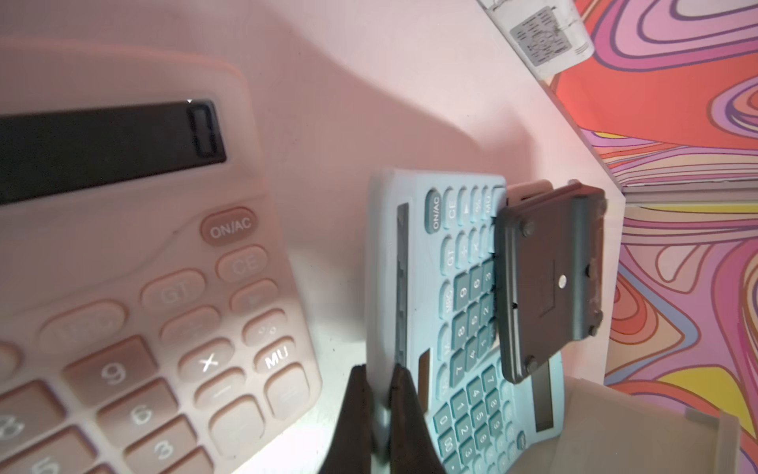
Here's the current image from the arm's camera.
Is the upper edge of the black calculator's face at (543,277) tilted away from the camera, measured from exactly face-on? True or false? false
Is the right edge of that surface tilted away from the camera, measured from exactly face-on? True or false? true
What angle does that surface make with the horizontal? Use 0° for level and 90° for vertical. 9°
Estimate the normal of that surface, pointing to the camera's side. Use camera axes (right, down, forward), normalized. x=0.47, y=0.11, z=-0.88
